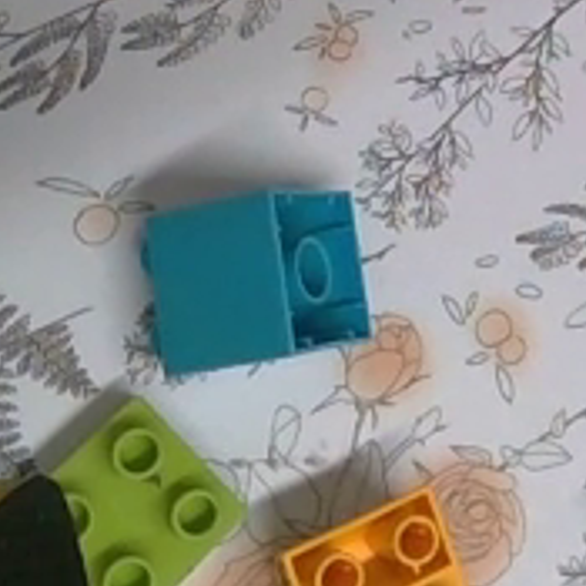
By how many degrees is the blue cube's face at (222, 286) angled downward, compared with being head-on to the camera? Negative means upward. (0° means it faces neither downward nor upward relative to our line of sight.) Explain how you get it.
Normal (right, down, forward): x=-0.55, y=0.05, z=-0.83
Result: 3
